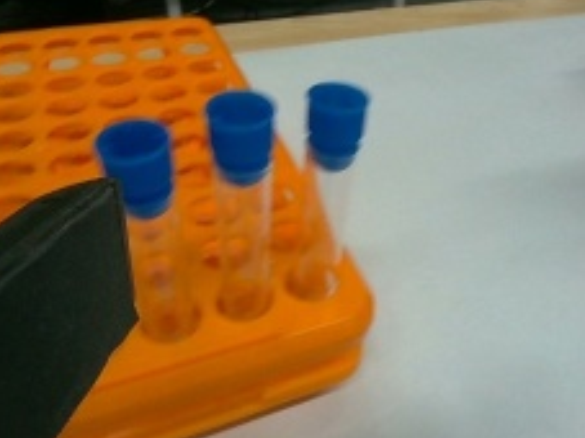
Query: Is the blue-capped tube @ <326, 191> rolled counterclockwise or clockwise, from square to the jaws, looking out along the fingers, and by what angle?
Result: clockwise by 7 degrees
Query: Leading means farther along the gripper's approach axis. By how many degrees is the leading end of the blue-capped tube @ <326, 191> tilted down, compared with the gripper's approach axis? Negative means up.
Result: 65
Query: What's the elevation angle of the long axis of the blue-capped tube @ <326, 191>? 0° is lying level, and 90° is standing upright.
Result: 84 degrees
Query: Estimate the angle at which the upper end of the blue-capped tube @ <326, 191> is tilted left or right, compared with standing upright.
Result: right by 2 degrees
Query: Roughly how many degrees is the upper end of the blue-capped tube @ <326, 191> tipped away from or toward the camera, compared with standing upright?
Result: toward by 5 degrees
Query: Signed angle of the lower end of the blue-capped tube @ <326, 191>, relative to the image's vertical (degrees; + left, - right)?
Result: 6
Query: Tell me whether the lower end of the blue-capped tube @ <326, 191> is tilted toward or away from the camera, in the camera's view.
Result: away
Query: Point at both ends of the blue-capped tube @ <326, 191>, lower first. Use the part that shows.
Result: <314, 301> and <338, 83>
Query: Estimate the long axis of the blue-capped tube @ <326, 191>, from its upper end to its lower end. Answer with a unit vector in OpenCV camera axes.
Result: x=-0.03, y=0.67, z=0.74
